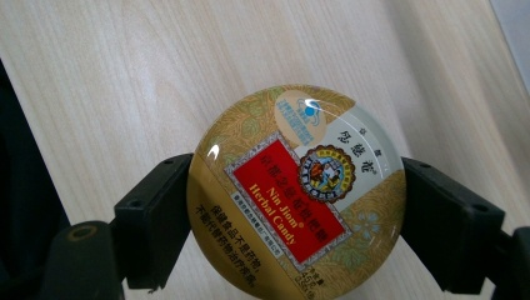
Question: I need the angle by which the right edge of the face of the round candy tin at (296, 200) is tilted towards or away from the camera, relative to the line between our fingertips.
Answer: 0°

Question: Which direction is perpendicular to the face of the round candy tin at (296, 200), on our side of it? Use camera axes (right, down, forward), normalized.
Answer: (0.01, 0.00, -1.00)

